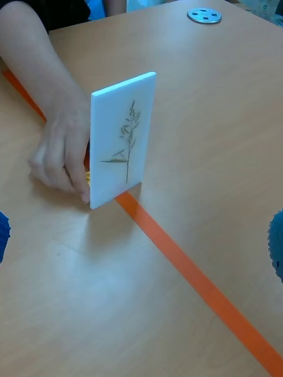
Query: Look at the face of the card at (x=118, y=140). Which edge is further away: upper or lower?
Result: the lower edge
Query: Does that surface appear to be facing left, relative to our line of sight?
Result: no
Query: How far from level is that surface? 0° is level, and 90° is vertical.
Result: 85°
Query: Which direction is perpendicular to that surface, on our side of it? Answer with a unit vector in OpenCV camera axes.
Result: (0.67, 0.56, -0.49)
